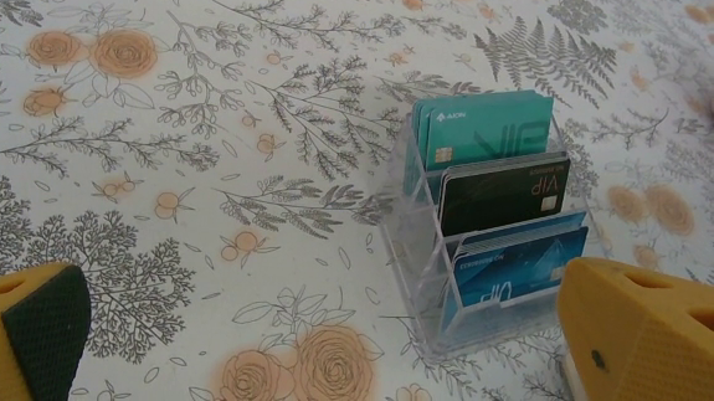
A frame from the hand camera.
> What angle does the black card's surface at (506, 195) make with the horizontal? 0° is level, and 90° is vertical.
46°
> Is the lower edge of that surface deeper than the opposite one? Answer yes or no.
yes
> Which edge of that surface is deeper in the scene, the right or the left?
the right edge
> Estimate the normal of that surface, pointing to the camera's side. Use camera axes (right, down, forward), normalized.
[0.45, 0.39, -0.80]
